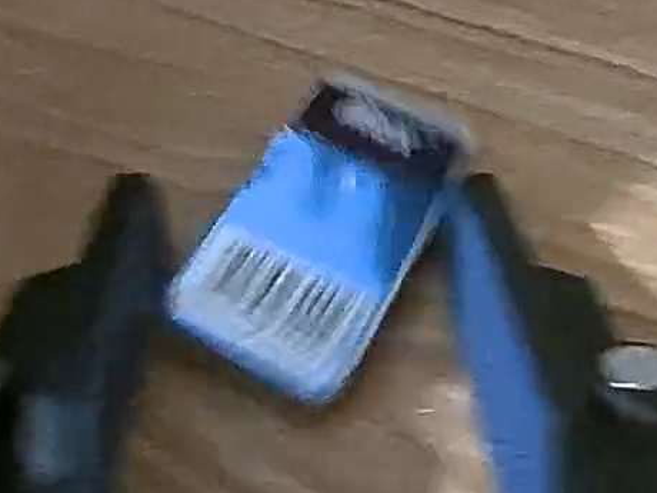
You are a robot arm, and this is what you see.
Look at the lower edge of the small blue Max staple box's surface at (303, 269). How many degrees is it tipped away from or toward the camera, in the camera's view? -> Toward the camera by 24°
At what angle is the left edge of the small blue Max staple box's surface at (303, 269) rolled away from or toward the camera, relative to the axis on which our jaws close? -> 0°
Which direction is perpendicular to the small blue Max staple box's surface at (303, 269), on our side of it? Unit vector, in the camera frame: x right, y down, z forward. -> (0.03, -0.42, -0.91)
